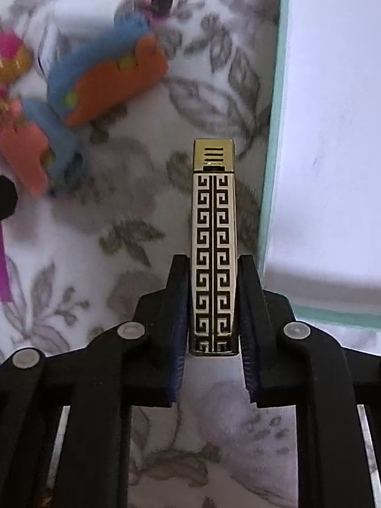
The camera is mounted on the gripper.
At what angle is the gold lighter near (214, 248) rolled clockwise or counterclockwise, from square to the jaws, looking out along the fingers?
2° clockwise
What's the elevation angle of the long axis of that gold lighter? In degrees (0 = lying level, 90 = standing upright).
11°
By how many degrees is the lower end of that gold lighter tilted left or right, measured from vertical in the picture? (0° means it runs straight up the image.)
1° left
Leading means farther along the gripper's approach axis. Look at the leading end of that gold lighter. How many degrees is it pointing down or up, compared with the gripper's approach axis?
48° up
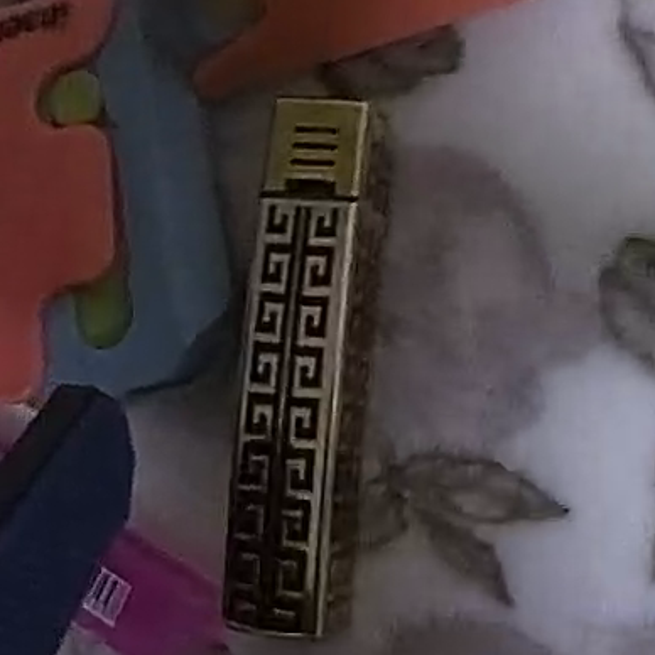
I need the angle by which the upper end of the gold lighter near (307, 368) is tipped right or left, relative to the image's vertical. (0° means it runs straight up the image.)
6° right
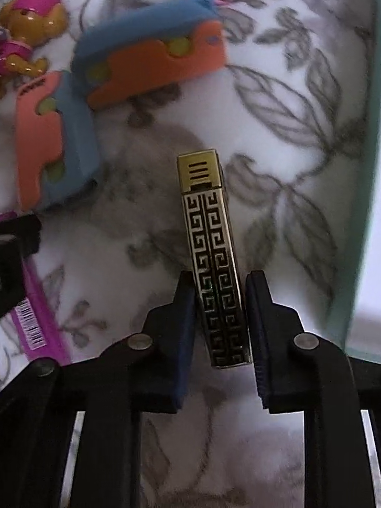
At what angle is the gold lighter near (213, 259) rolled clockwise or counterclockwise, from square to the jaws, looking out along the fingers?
9° counterclockwise
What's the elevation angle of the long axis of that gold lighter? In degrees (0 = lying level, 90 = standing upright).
7°
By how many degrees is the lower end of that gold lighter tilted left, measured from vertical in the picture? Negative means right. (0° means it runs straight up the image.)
-9
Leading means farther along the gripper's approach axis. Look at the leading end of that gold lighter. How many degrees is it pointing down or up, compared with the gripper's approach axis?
67° up
